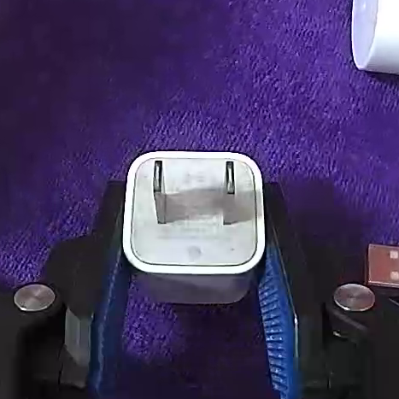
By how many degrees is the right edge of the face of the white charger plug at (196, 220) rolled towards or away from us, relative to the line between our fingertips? Towards by 2 degrees
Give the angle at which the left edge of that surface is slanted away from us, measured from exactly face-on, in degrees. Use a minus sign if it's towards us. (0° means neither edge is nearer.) 2
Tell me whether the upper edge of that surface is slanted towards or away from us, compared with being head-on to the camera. Away
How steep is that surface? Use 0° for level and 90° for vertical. 5 degrees
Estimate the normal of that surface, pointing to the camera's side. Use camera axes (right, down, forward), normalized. [-0.03, -0.35, -0.94]
